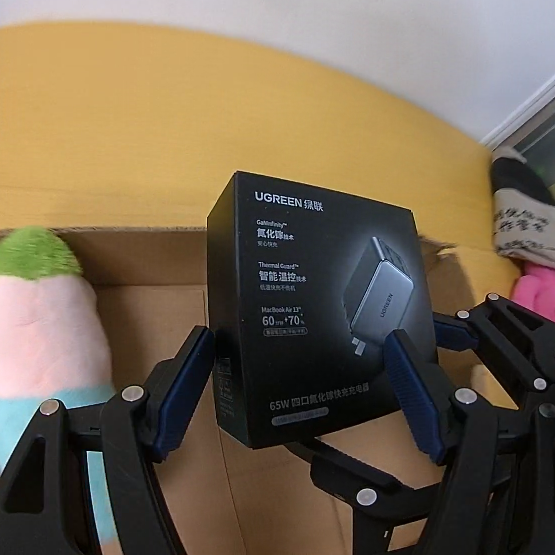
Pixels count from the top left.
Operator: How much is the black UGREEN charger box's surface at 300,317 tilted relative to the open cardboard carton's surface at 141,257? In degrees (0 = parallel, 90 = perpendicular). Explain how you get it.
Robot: Normal (right, down, forward): [0.42, -0.16, -0.89]
Other normal: [0.24, 0.86, -0.45]
Result: 68°
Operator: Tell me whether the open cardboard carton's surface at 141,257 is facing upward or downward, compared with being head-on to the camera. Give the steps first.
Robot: Normal (right, down, forward): [0.24, 0.86, -0.45]
Result: Downward
